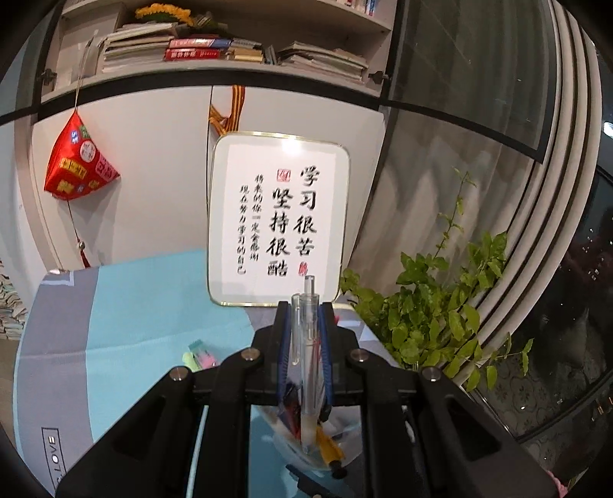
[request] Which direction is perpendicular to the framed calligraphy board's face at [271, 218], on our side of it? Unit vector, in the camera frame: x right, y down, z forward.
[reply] x=0.21, y=0.16, z=-0.96
